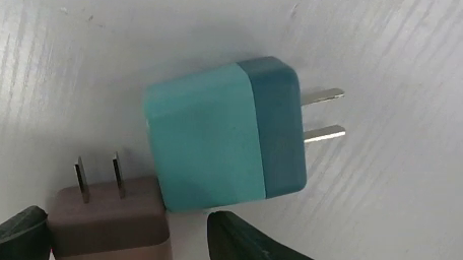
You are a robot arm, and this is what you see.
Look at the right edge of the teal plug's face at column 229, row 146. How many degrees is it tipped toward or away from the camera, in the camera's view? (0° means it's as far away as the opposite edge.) 6° away.
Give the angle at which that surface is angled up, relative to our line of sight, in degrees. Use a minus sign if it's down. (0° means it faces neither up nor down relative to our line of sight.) -18
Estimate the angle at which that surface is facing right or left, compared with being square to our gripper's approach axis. 7° left.
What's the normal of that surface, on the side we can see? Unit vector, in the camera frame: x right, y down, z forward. [0.11, 0.27, -0.96]
